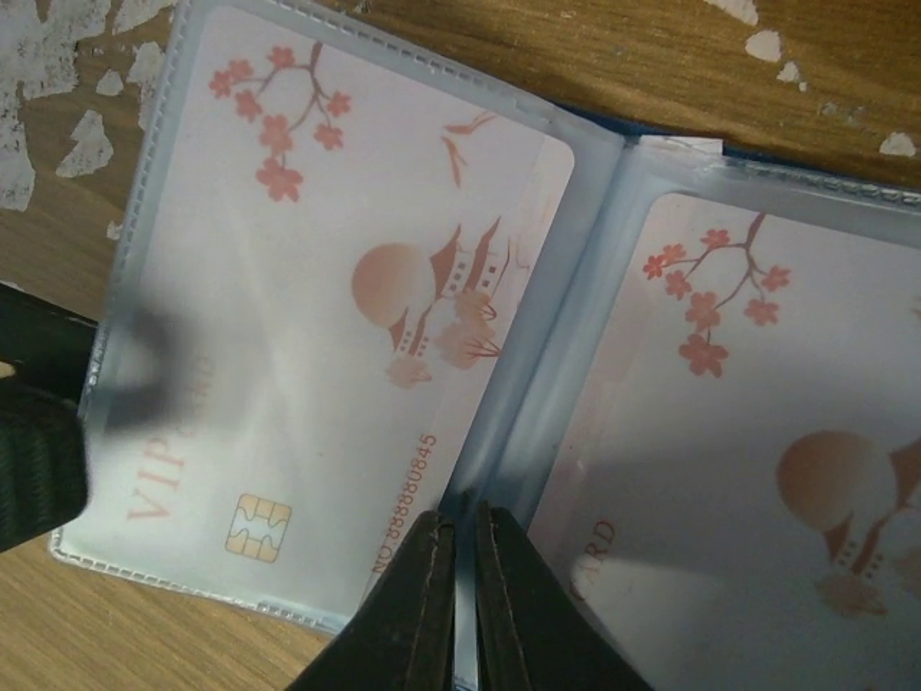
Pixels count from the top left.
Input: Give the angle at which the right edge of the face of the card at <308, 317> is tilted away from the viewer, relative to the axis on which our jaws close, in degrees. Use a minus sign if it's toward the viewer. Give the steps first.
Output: Normal (right, down, forward): (0.03, 0.23, -0.97)
Line between the fingertips: (1.00, -0.01, -0.01)
Result: 2
